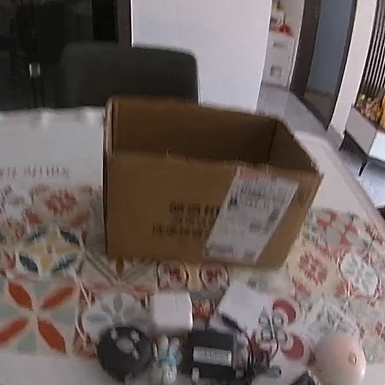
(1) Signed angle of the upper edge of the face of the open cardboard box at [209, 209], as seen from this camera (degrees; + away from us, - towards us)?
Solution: -41
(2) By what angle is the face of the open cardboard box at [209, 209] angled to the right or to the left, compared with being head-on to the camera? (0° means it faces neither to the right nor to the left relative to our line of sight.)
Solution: To the right by 7 degrees.
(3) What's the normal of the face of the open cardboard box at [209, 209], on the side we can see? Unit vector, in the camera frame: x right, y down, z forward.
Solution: [0.07, 0.61, -0.79]
